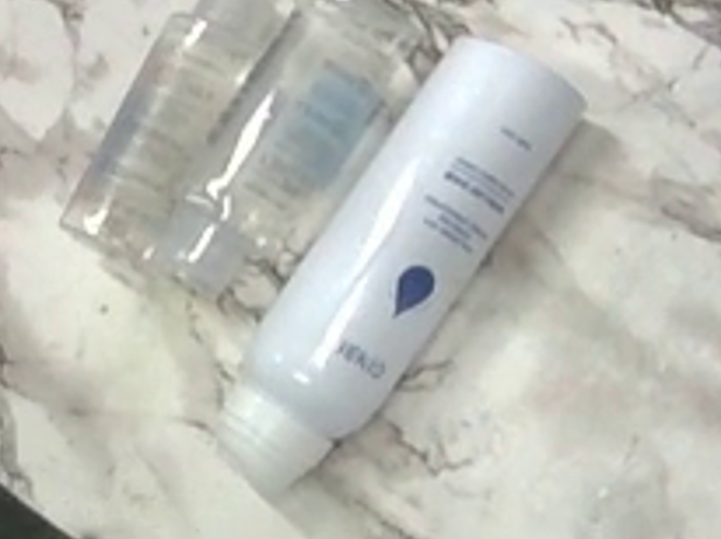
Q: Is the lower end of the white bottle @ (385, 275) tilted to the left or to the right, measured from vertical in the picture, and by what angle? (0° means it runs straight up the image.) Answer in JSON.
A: {"direction": "left", "degrees": 34}
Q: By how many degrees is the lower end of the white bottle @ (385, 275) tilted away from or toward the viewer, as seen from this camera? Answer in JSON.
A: {"direction": "toward", "degrees": 4}
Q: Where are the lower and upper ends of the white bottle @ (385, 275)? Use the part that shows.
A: (246, 479) and (530, 61)
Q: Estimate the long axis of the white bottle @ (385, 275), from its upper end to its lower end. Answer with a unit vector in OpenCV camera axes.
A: [-0.54, 0.84, -0.07]
